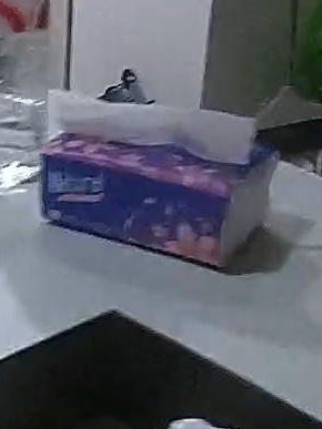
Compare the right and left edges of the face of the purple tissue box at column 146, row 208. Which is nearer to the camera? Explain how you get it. Normal (right, down, forward): x=-0.40, y=0.34, z=-0.85
Result: the right edge
